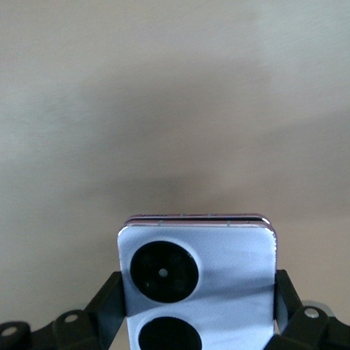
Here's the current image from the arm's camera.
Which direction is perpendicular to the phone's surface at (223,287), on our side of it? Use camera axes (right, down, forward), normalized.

x=-0.18, y=0.19, z=-0.96

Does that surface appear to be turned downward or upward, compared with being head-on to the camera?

Down

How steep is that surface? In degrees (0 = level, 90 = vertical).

10 degrees

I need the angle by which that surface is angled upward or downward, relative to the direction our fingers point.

4 degrees down

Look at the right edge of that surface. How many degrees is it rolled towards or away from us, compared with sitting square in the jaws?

3 degrees towards

